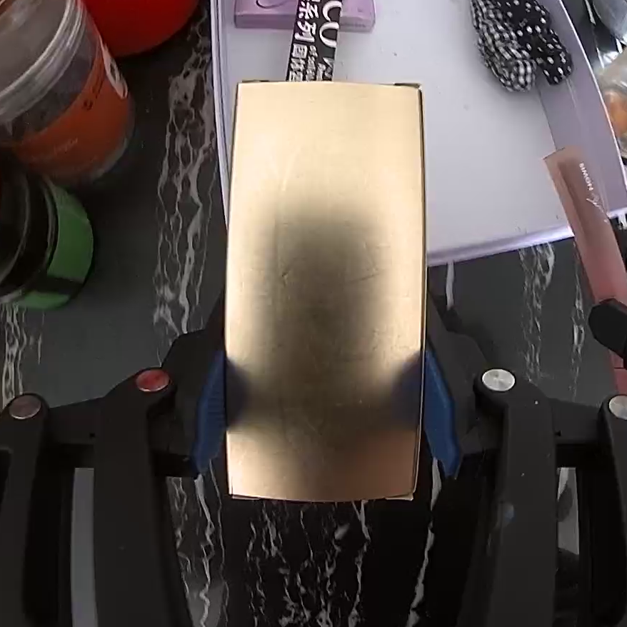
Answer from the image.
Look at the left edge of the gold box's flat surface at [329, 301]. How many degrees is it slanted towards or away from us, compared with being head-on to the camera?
towards by 3°
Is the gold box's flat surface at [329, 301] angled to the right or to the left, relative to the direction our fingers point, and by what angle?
right by 1°
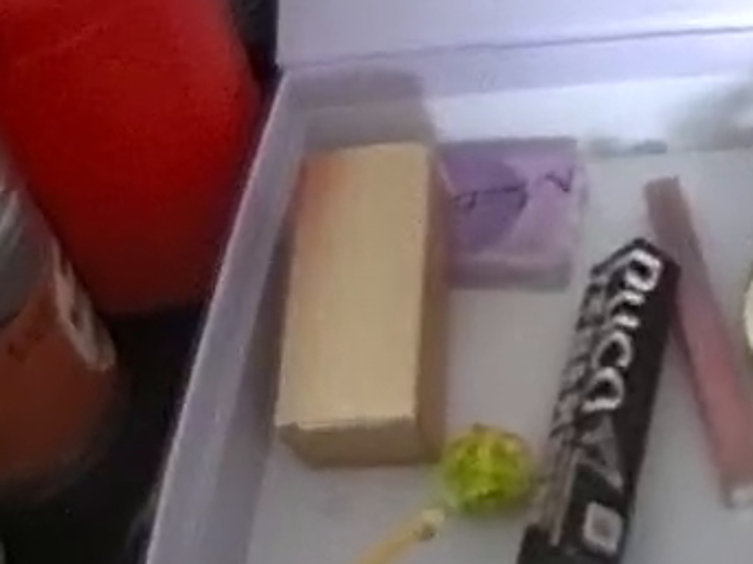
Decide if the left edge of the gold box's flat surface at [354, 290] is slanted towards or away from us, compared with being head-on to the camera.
away
